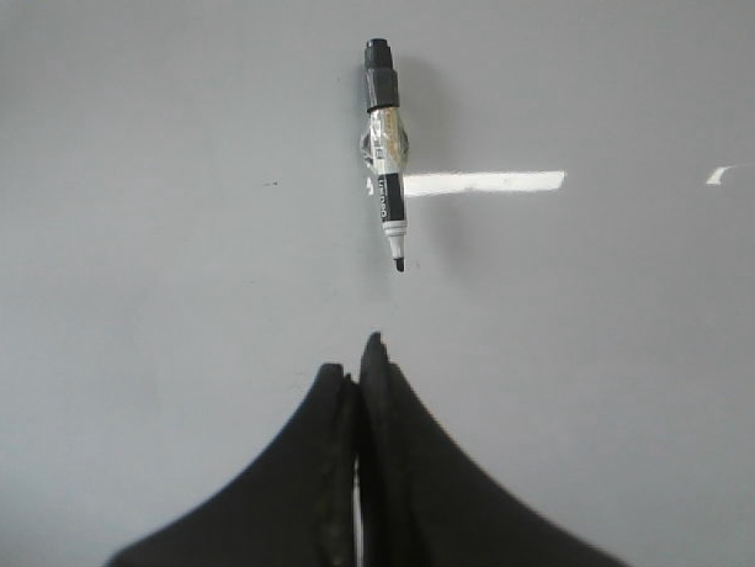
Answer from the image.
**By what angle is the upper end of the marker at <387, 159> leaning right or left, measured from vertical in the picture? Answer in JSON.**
{"direction": "left", "degrees": 6}

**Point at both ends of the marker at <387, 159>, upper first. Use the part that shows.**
<375, 38> and <398, 272>

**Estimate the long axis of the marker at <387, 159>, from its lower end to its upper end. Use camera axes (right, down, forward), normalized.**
[-0.10, -1.00, -0.02]

